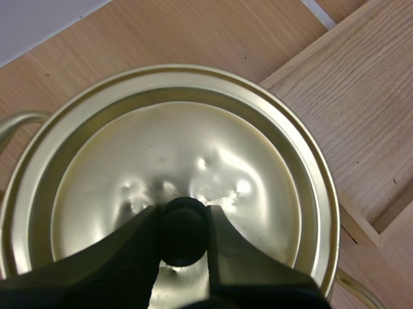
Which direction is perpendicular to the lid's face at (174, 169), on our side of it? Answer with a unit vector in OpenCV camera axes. [0.07, -0.05, -1.00]
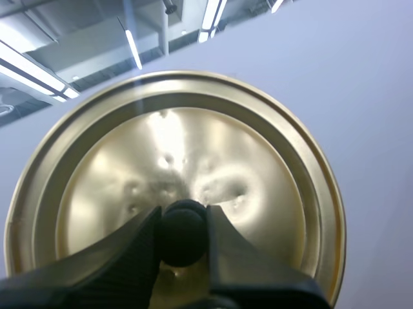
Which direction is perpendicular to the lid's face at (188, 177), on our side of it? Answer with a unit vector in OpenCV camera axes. [0.01, -0.15, -0.99]
